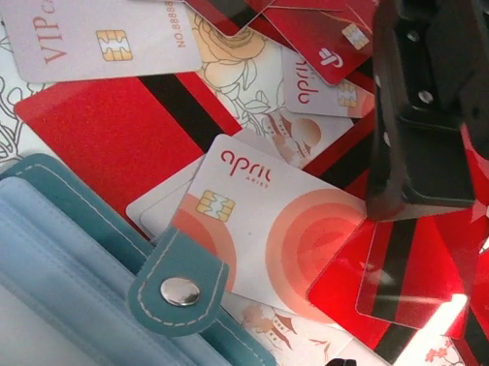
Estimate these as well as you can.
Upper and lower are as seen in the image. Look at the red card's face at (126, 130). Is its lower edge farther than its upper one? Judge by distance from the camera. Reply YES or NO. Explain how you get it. Normal (right, down, forward): [0.08, -0.24, -0.97]
Result: NO
